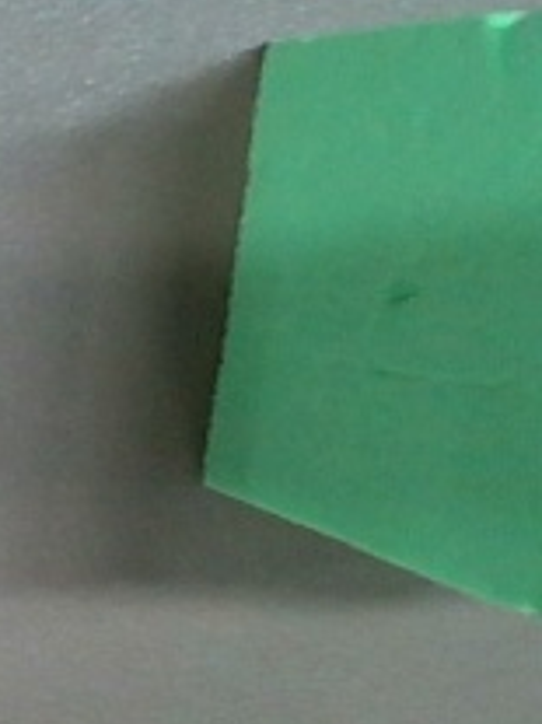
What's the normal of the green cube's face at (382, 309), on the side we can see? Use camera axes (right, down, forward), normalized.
(-0.86, -0.08, -0.51)

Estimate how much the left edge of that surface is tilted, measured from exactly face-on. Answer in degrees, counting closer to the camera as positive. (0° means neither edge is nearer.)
-56

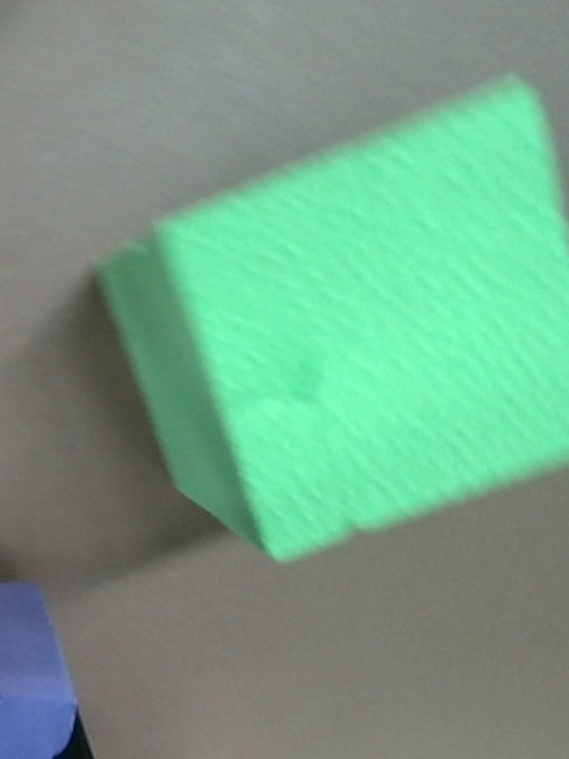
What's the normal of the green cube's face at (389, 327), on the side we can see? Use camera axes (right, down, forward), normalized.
(0.36, 0.04, -0.93)

